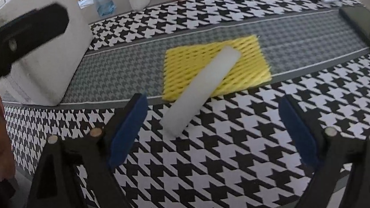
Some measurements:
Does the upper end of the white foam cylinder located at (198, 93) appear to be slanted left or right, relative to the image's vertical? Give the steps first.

Ends: upper (234, 47); lower (160, 137)
Result: right

